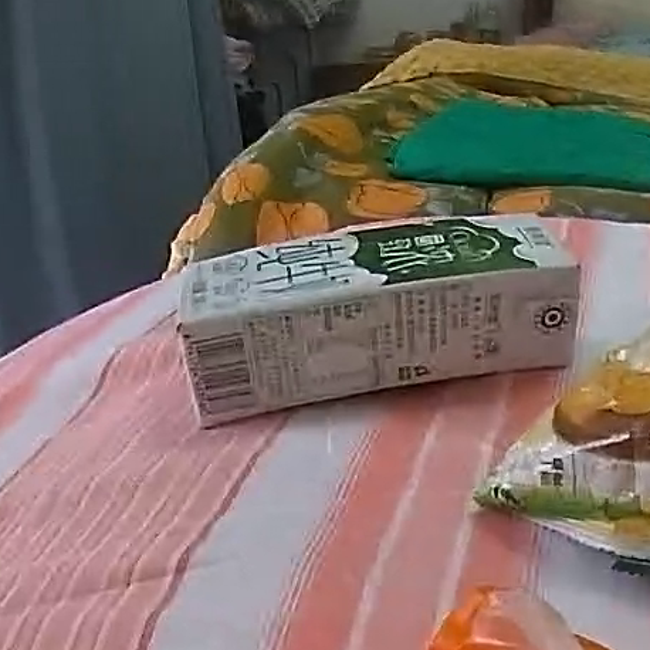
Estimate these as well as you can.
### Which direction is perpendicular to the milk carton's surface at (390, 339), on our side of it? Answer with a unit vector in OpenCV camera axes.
[0.12, 0.40, -0.91]

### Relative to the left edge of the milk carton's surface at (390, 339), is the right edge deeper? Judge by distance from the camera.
yes

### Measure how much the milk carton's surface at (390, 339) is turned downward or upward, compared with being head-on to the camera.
downward by 25°

